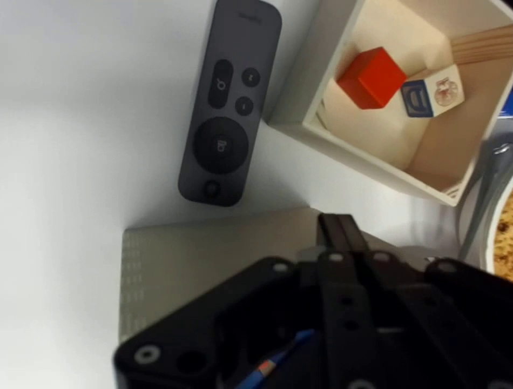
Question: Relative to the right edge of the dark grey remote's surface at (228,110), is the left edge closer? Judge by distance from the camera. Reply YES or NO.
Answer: YES

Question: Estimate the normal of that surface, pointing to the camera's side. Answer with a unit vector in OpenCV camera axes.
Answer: x=0.26, y=0.16, z=-0.95

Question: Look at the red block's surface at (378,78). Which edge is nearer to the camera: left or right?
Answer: the left edge

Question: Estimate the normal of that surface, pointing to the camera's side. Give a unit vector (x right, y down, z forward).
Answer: x=0.26, y=0.19, z=-0.95

